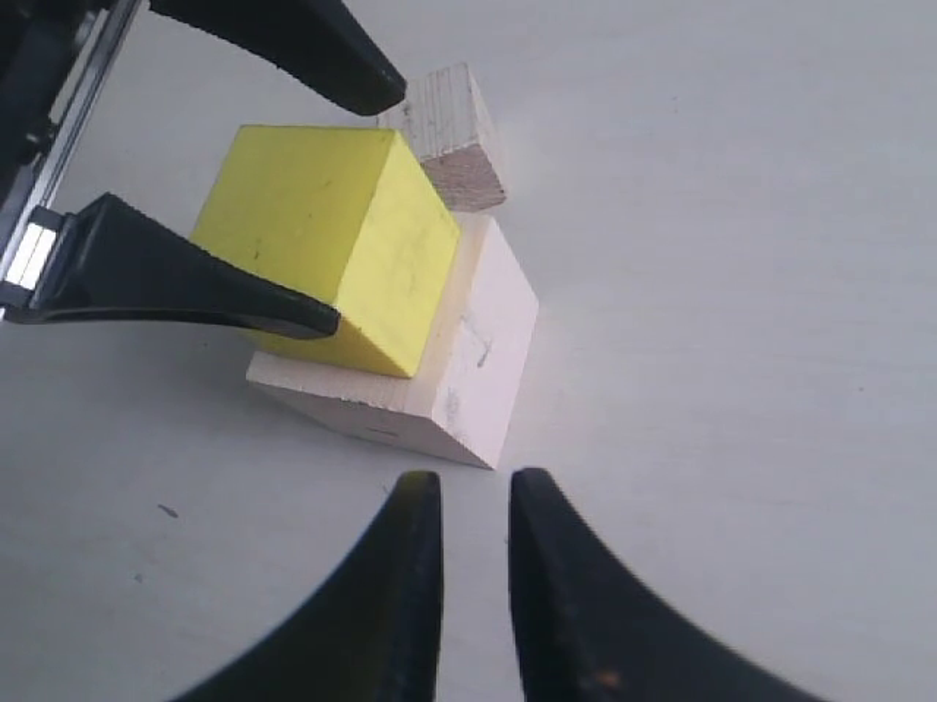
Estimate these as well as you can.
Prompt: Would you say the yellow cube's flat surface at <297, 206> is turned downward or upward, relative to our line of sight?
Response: Up

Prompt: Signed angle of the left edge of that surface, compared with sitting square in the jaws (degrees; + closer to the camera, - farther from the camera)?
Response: -20

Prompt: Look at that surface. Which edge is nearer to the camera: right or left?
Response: Right

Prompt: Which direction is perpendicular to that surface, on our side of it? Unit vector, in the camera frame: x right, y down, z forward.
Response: x=-0.32, y=-0.37, z=-0.87

